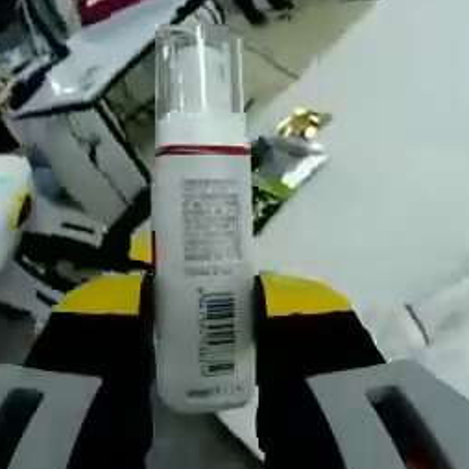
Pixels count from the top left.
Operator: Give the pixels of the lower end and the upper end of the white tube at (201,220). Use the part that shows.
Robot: (204,412) and (199,24)
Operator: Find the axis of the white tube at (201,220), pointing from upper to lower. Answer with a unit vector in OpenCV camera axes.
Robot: [0.02, 0.99, 0.10]
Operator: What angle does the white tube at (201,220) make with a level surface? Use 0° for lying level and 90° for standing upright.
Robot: 44°.
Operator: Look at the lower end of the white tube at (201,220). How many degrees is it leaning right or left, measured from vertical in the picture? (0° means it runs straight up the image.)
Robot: 1° right.
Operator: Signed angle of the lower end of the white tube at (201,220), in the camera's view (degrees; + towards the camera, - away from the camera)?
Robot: -5
